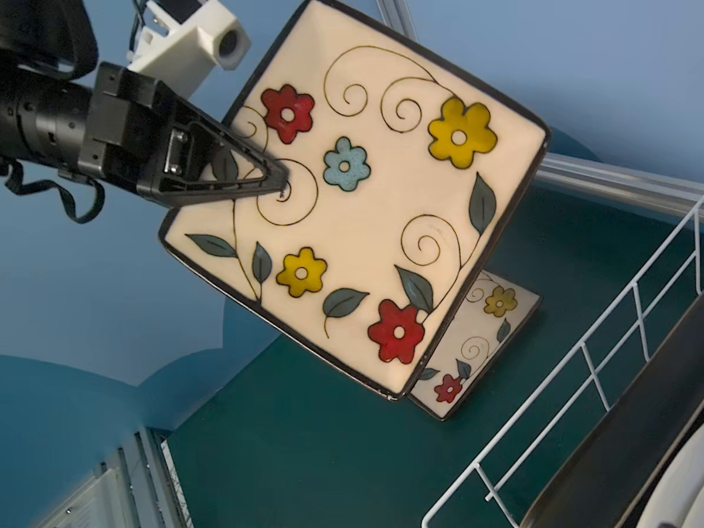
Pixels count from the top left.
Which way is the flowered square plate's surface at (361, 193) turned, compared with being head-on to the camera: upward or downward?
up
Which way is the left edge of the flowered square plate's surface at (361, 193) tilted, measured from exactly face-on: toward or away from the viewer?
away
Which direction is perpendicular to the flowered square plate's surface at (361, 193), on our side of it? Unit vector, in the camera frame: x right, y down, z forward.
x=-0.27, y=-0.17, z=-0.95
